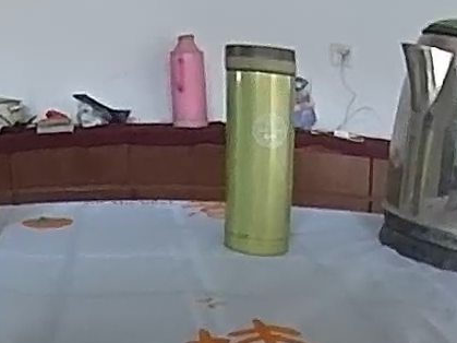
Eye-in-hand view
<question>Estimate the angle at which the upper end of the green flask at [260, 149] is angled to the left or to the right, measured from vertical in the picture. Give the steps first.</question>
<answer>Ends: upper [259, 45]; lower [258, 254]
Result: 0°.</answer>
